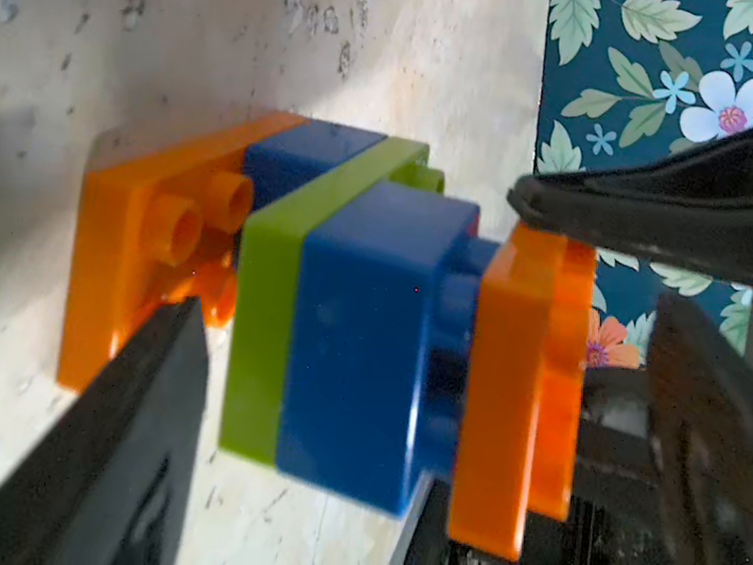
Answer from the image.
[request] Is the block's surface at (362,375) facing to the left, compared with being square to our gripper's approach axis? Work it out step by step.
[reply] Normal (right, down, forward): x=-0.28, y=0.35, z=-0.90
Fingers: x=0.06, y=-0.78, z=0.62
Result: Yes.
